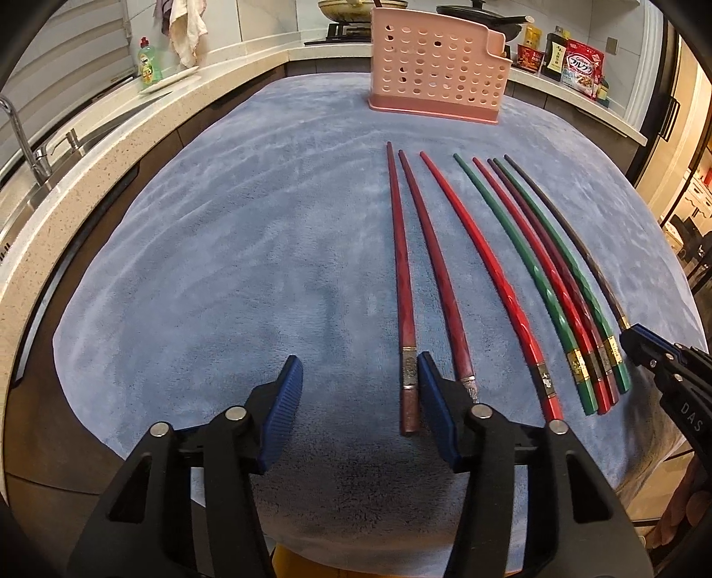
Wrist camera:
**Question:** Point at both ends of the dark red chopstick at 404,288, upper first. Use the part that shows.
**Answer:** 388,142 and 410,434

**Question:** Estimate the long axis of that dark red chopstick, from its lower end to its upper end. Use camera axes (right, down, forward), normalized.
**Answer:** x=0.03, y=-0.84, z=0.55

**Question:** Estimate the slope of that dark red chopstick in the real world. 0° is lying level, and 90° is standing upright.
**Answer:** 0 degrees.

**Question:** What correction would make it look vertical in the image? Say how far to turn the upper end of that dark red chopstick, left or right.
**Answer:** Turn it 4 degrees right.

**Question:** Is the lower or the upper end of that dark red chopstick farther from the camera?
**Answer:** Upper.

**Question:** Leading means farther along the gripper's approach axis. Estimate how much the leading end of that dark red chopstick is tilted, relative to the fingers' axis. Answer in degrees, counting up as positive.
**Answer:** 42

